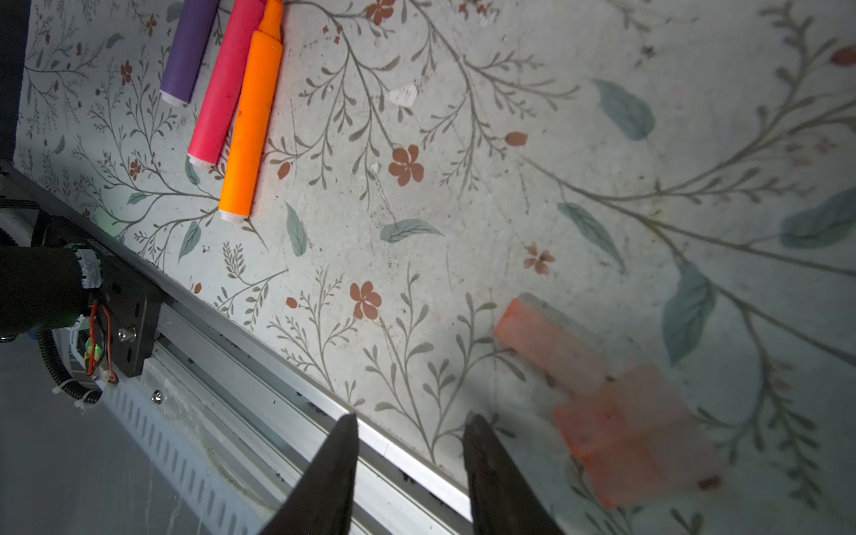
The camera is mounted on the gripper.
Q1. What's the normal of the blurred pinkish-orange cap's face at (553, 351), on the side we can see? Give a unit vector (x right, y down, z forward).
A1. [-0.37, 0.01, -0.93]

